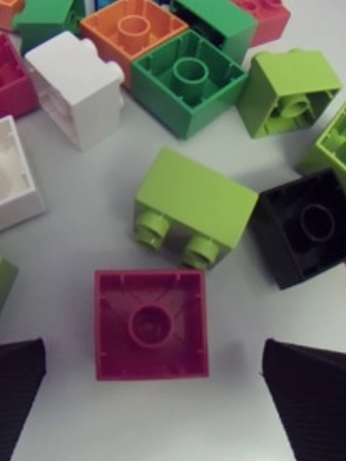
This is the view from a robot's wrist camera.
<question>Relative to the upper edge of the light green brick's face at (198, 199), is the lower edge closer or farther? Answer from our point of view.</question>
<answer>closer</answer>
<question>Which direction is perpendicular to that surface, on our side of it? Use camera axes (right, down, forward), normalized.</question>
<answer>[0.11, -0.27, -0.96]</answer>
